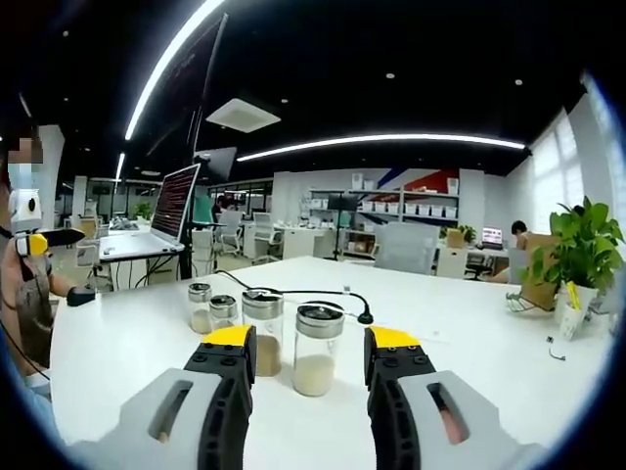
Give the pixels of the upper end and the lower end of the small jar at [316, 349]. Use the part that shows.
[321, 301] and [310, 395]
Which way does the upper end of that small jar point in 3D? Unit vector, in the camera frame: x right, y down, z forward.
x=0.07, y=-0.99, z=-0.08
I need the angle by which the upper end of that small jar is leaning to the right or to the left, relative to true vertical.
0°
